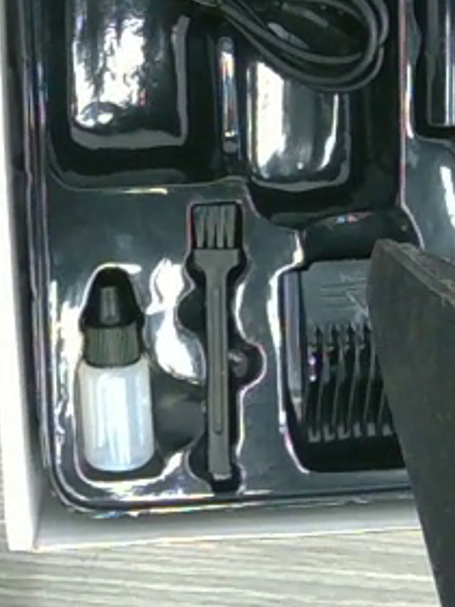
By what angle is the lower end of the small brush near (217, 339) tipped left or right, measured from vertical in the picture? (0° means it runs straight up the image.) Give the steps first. Ends: lower (220, 484); upper (215, 202)
Result: 1 deg right
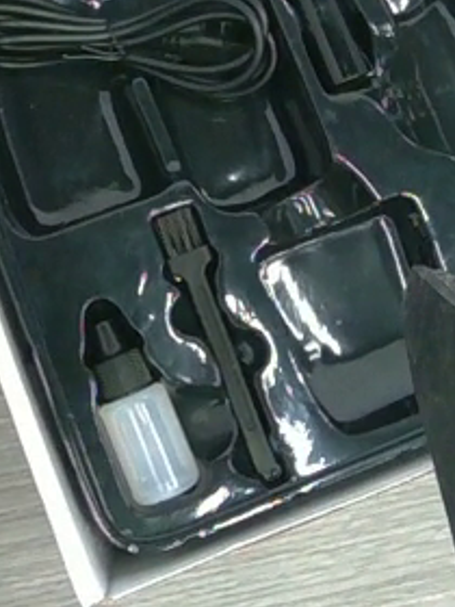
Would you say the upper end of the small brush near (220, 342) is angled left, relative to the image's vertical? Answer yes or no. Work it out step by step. Ends: upper (171, 209); lower (271, 482)
Result: yes
